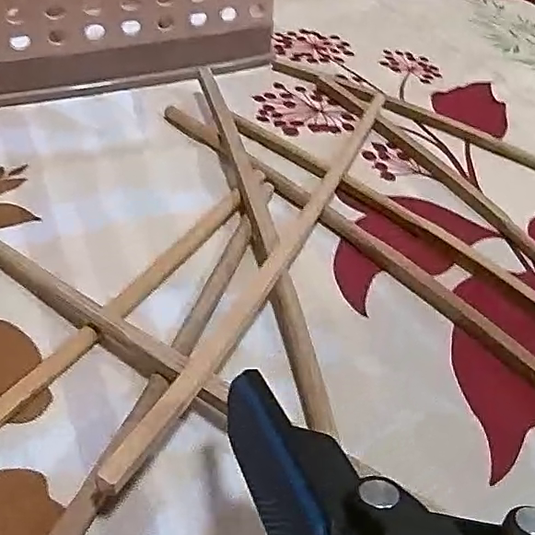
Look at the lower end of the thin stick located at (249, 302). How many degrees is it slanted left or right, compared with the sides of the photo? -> 36 degrees left.
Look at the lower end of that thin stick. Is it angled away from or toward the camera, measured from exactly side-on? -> Toward.
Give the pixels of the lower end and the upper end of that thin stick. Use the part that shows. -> (98, 492) and (382, 99)
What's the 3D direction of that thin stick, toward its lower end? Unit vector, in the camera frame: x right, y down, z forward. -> x=-0.42, y=0.58, z=-0.70
